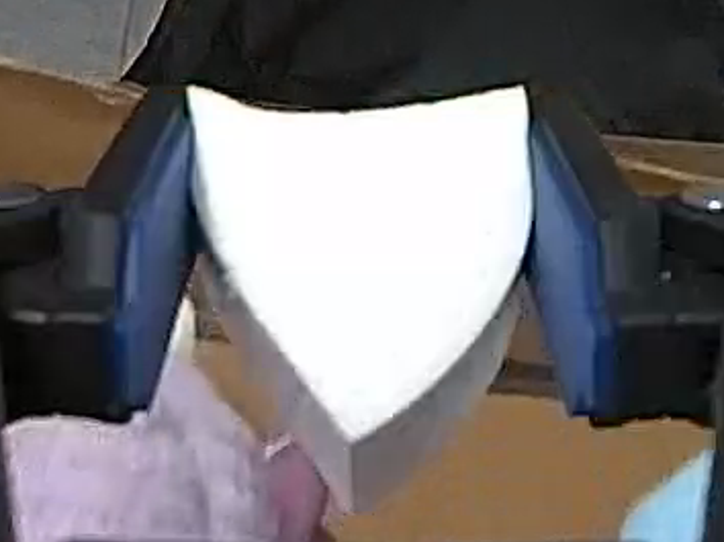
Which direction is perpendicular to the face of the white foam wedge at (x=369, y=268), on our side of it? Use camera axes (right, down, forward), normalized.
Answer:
[-0.03, -0.56, -0.83]
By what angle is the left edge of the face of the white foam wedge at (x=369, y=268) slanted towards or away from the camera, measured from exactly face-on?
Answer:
2° away from the camera.
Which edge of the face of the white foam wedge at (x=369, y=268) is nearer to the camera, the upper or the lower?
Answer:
The lower edge.
